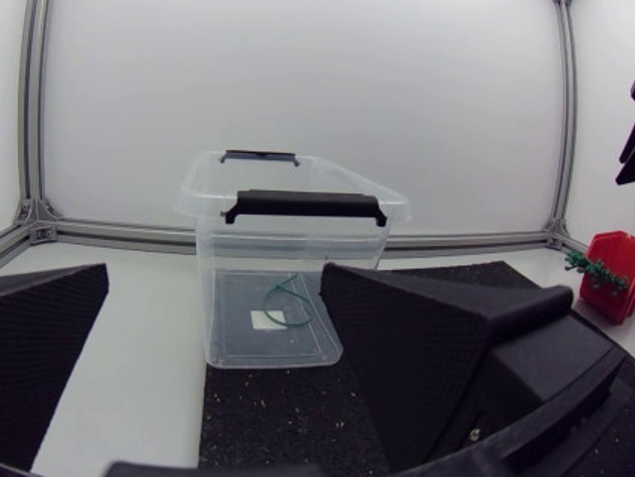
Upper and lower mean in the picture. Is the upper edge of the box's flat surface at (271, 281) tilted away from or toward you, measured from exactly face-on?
toward me
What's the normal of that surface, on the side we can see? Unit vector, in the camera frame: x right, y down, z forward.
(0.23, 0.52, -0.82)
